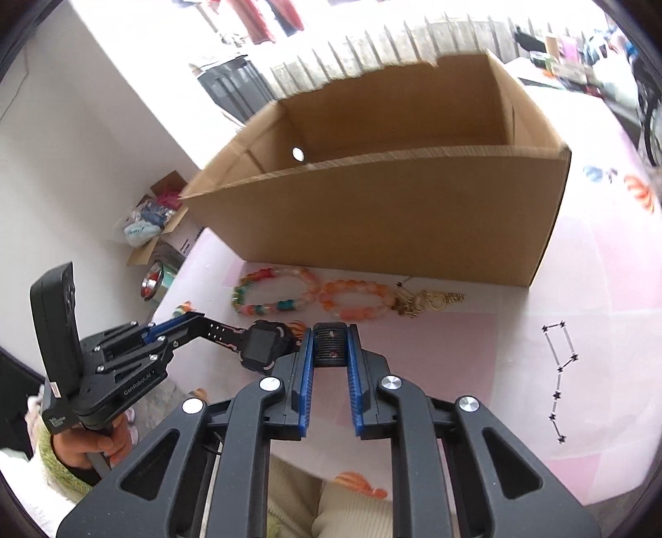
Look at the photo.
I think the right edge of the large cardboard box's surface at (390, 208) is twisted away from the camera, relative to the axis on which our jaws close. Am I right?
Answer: Nope.
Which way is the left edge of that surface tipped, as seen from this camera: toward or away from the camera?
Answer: Away.
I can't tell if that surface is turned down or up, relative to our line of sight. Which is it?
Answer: Down.
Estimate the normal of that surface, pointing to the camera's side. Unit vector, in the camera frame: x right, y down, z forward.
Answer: x=-0.32, y=0.86, z=-0.40
